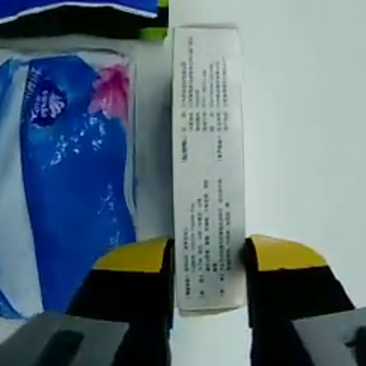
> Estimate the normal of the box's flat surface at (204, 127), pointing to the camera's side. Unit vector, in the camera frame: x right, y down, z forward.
[0.02, 0.05, -1.00]
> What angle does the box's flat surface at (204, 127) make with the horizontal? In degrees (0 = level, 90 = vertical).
5°.
